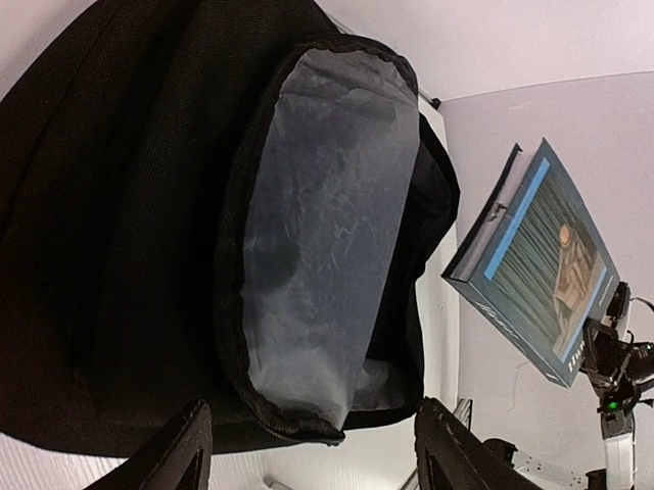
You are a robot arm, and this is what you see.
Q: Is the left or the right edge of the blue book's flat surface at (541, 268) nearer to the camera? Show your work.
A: Normal (right, down, forward): (0.31, 0.08, -0.95)
Result: Left.
